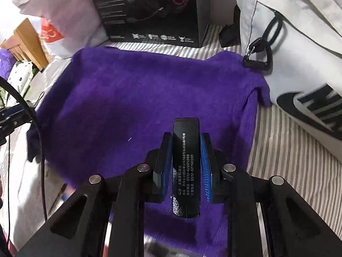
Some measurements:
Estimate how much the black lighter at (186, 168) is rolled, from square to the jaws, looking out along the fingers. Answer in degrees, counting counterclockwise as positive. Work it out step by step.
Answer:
Ends: upper (186, 117); lower (186, 218)
Axis, lower to upper (right, down, forward): (0.03, -0.96, 0.27)
Fingers: (0.09, -0.44, 0.89)
Result: 0
